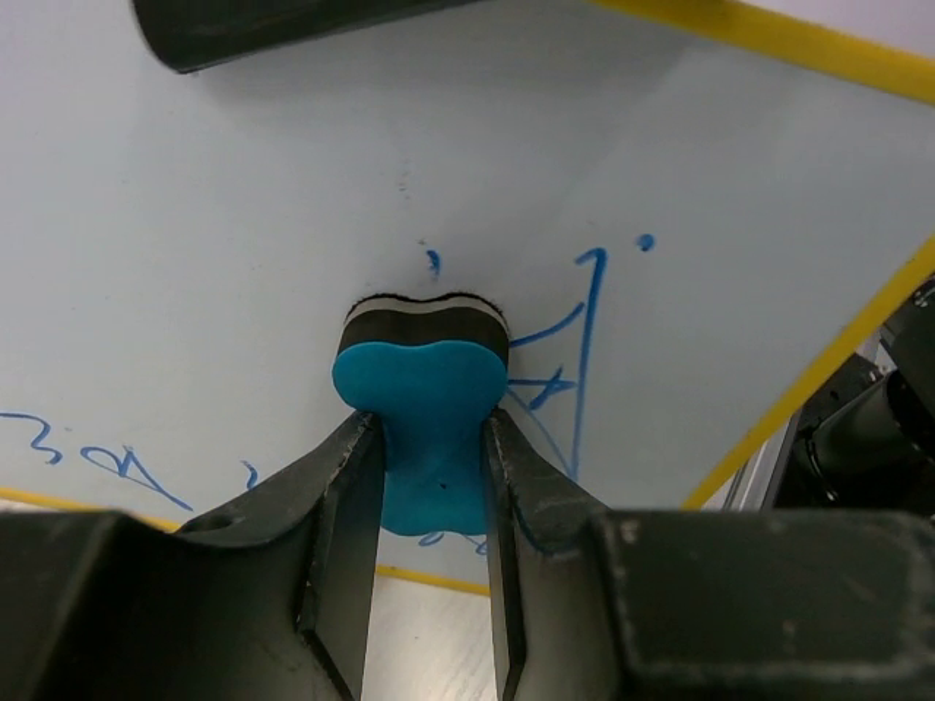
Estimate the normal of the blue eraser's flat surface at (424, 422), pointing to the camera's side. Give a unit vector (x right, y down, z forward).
[-0.03, 0.50, -0.86]
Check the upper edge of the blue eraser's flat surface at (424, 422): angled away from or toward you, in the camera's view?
toward
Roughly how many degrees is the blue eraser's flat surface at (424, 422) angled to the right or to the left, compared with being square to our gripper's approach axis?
2 degrees left
